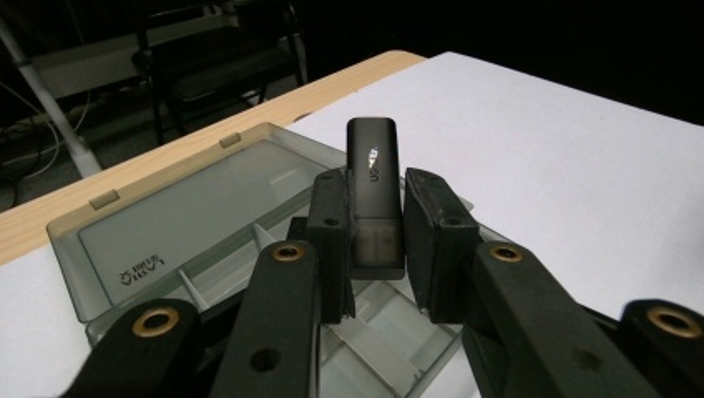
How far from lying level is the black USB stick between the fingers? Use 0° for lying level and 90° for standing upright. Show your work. Ends: upper (370, 117); lower (378, 280)
Axis, lower to upper (right, down, forward): x=-0.02, y=-0.89, z=0.45
Up: x=0.00, y=-0.73, z=-0.68
Result: 20 degrees
